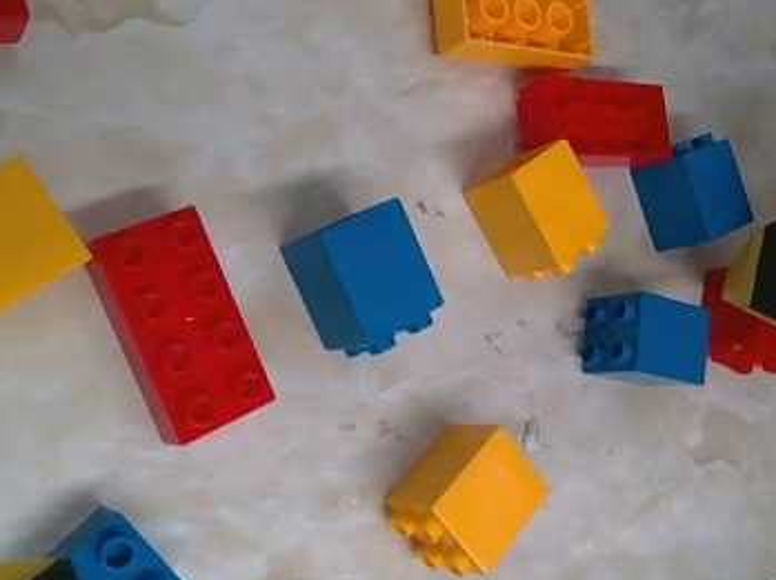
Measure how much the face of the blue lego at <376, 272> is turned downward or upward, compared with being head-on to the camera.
upward by 8 degrees
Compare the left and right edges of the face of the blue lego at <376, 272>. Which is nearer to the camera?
the left edge
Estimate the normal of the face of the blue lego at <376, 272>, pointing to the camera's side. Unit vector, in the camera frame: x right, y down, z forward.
x=0.48, y=-0.11, z=-0.87
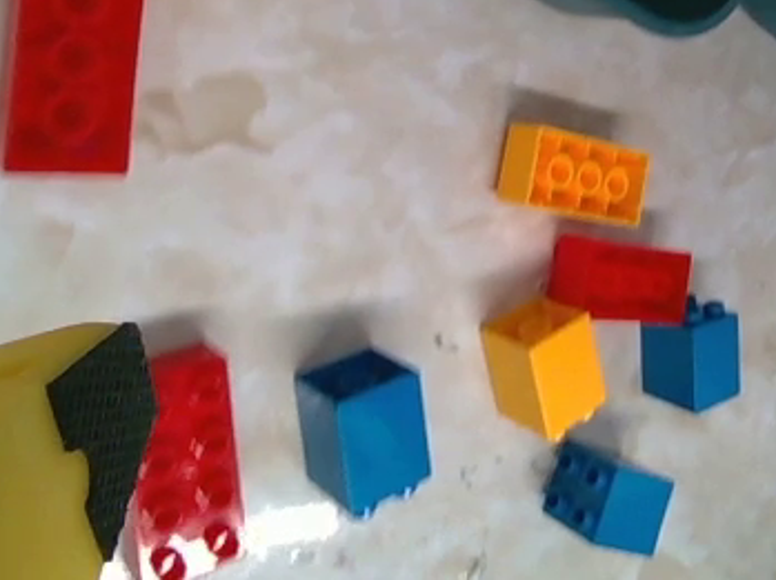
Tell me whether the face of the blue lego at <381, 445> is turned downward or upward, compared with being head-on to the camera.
downward
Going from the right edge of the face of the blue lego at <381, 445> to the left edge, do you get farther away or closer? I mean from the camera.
closer
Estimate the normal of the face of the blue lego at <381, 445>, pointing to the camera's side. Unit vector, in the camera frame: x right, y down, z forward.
x=0.50, y=0.21, z=-0.84
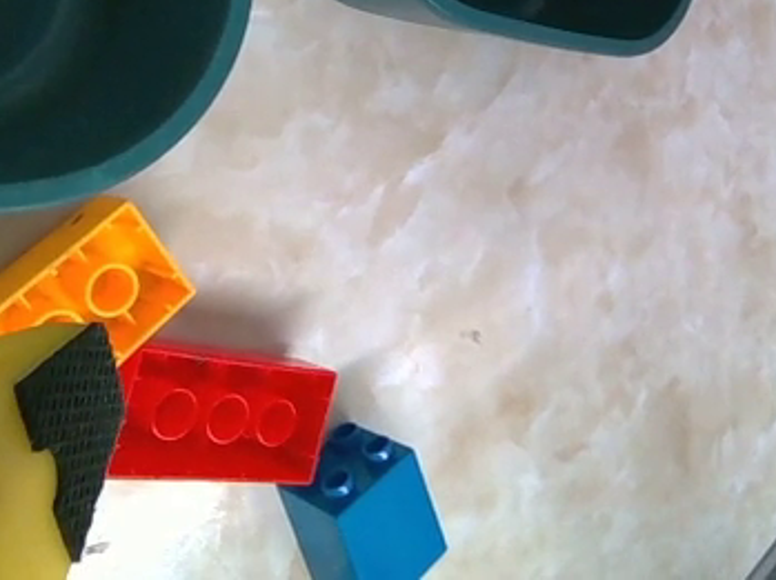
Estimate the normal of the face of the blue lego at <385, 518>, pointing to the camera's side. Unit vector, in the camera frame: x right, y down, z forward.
x=0.63, y=0.14, z=-0.77
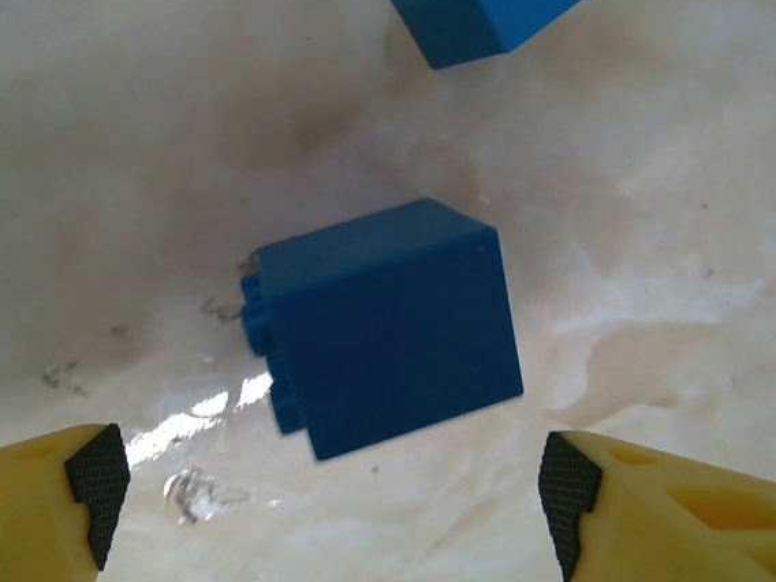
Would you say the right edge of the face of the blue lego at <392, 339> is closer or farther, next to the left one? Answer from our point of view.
farther
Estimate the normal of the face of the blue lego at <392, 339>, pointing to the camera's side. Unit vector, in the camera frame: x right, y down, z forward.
x=0.26, y=0.30, z=-0.92
